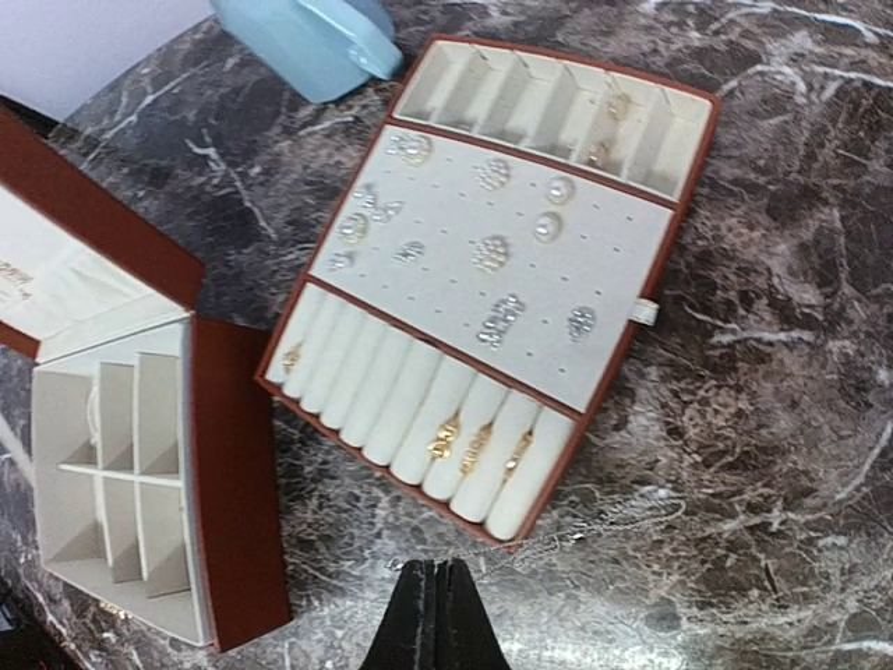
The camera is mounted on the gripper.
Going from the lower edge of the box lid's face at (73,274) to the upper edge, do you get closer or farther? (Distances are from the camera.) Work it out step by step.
Normal (right, down, forward): x=0.00, y=0.90, z=-0.44
Result: Closer.
